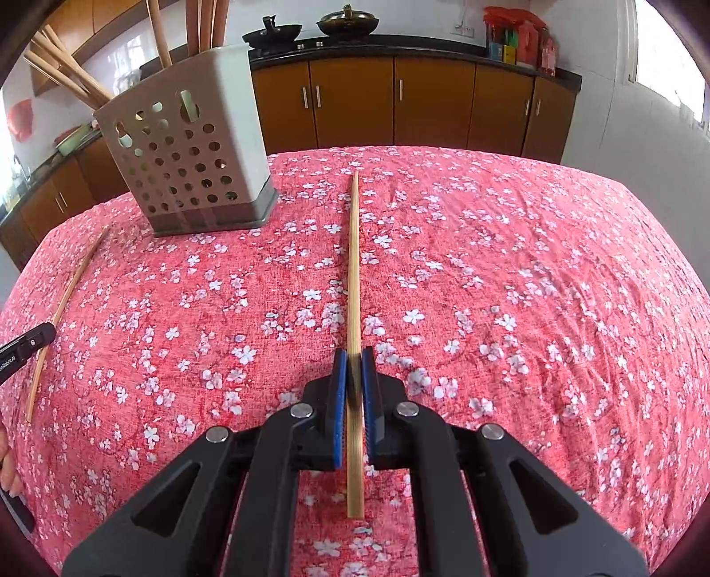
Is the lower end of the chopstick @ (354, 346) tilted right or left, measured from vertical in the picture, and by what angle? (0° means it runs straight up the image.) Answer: 0 degrees
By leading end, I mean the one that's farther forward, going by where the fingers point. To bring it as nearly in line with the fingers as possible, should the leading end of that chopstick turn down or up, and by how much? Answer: Turn it 34 degrees down
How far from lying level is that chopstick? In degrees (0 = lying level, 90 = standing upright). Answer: 1 degree
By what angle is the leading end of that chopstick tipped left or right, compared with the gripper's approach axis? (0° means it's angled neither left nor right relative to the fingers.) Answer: 0 degrees
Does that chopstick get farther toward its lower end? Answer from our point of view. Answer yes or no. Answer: No
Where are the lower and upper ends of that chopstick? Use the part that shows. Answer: (355, 518) and (354, 171)
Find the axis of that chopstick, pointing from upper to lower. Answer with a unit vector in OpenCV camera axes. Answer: [0.00, 0.76, -0.65]
